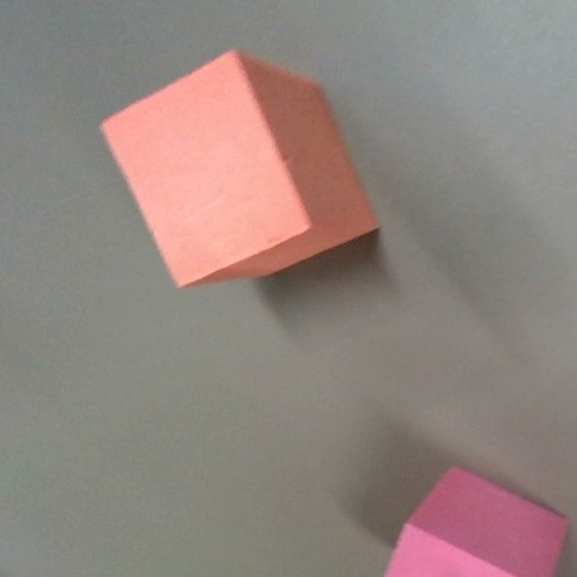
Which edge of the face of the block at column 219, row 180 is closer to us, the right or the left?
The right edge
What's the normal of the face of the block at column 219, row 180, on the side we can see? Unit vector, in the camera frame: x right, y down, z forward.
[-0.50, 0.12, -0.86]
